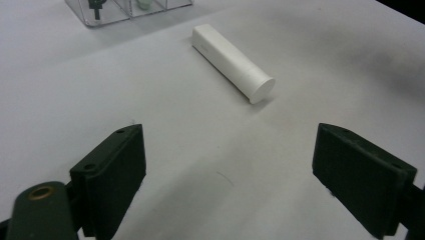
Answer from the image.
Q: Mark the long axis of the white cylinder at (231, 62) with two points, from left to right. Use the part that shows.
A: (194, 28) and (266, 95)
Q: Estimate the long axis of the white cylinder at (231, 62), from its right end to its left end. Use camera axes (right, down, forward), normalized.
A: x=-0.58, y=-0.70, z=0.42
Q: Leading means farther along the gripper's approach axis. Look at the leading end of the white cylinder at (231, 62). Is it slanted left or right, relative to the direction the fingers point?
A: left
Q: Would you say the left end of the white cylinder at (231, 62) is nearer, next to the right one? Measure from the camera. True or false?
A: false
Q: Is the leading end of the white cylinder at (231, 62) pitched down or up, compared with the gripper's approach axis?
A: up
